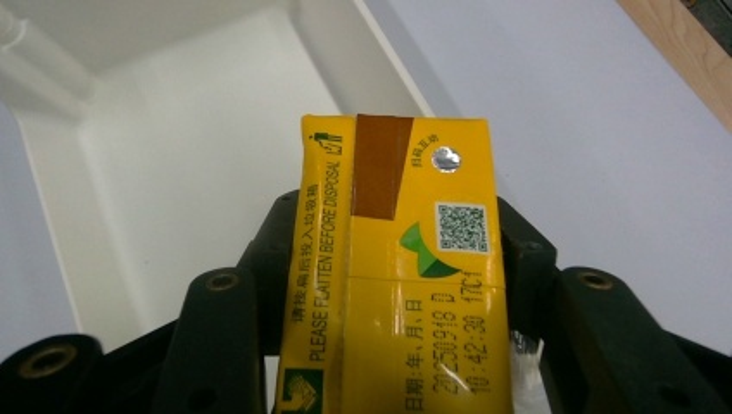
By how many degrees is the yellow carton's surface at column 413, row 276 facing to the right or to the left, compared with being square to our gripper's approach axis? 0°
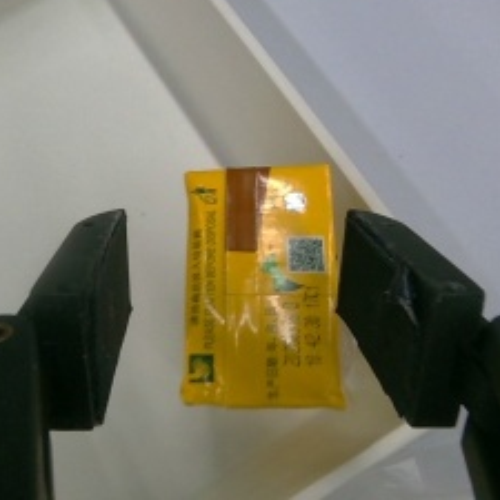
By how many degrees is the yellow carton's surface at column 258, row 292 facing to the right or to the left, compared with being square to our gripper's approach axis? to the left by 7°
